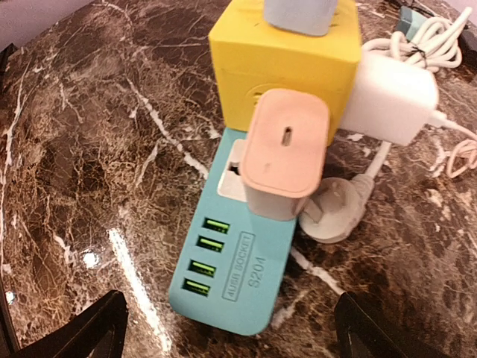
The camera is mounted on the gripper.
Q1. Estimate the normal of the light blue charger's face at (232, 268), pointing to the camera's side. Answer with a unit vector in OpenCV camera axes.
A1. x=-0.07, y=-0.40, z=-0.91

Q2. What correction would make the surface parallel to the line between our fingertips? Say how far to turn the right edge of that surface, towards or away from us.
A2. Turn it 5 degrees away from us

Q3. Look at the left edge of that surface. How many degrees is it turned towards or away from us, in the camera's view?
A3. 5 degrees away from us

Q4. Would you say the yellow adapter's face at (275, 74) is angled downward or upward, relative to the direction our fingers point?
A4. Downward

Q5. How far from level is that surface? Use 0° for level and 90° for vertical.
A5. 87 degrees

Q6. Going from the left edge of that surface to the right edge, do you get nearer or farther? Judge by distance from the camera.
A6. Nearer

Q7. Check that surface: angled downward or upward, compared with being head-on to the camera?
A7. Downward

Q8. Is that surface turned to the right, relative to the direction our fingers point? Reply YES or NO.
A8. NO

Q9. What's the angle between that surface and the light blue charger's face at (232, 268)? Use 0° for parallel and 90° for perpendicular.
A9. 87 degrees

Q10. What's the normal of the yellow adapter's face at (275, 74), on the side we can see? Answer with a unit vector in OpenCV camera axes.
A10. x=-0.30, y=0.86, z=-0.41

